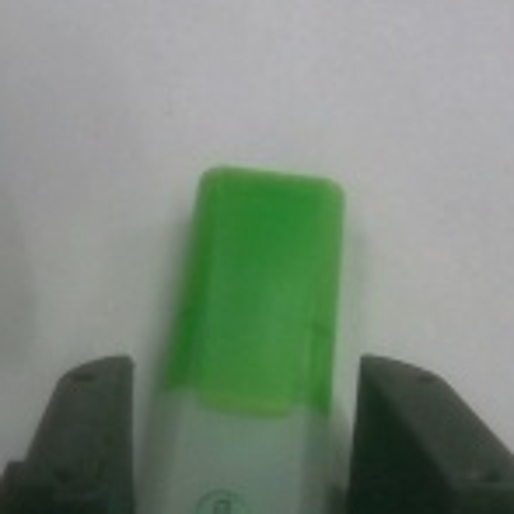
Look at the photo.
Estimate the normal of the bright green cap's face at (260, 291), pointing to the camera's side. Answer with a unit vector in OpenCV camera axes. x=0.10, y=-0.52, z=-0.85
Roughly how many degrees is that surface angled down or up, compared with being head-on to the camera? Up by 29 degrees.
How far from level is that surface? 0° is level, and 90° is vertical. 2 degrees.
